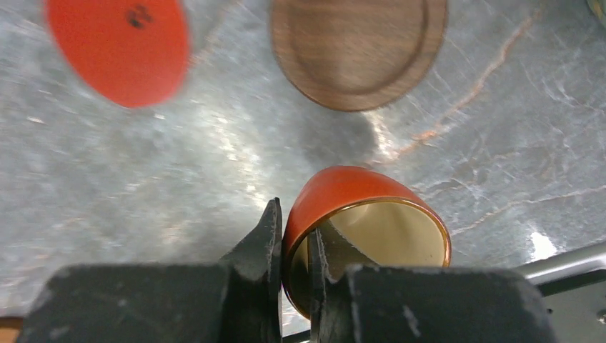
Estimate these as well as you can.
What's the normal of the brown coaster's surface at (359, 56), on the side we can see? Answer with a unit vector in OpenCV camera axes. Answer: x=-0.04, y=0.35, z=-0.94
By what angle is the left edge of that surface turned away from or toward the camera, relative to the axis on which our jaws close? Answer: 3 degrees away
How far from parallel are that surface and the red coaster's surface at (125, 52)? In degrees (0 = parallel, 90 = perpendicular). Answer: 2 degrees
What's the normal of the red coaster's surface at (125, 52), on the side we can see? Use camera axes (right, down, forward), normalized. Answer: x=-0.05, y=0.37, z=-0.93
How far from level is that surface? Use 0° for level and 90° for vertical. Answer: 0 degrees
